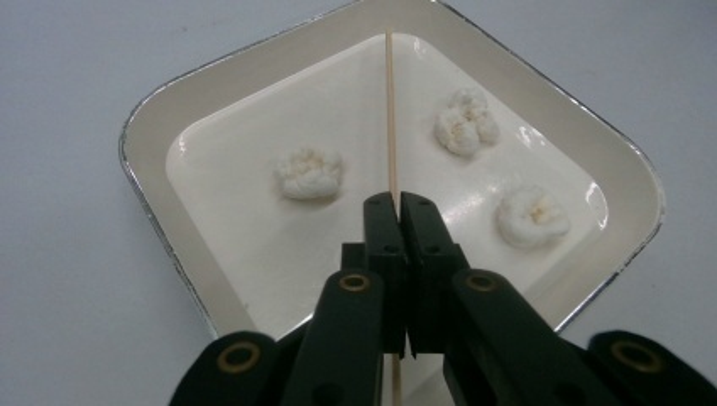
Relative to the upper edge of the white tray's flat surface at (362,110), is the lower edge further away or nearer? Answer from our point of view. nearer
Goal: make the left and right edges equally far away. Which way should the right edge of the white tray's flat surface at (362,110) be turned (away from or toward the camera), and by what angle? turn it 2 degrees toward the camera
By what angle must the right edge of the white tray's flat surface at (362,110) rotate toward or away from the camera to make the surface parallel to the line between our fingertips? turn it 1 degree toward the camera
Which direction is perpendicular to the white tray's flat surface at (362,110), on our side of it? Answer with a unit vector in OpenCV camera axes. [0.02, -0.47, -0.88]
